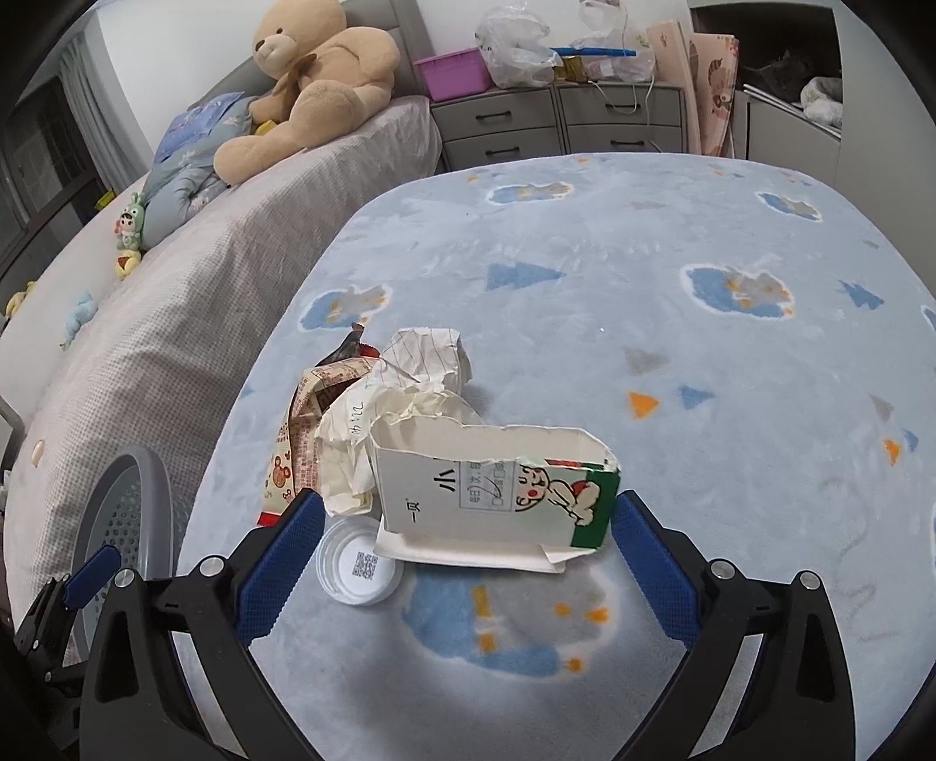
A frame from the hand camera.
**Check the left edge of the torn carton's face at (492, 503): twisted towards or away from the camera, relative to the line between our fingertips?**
away

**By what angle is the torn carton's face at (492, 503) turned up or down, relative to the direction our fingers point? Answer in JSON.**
{"direction": "down", "degrees": 5}

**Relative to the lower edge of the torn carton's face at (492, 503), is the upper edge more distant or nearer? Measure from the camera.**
nearer

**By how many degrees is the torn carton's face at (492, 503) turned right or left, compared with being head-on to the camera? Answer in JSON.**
{"direction": "left", "degrees": 7}

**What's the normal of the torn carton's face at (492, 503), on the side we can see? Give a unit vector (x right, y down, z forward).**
x=-0.16, y=0.31, z=-0.94

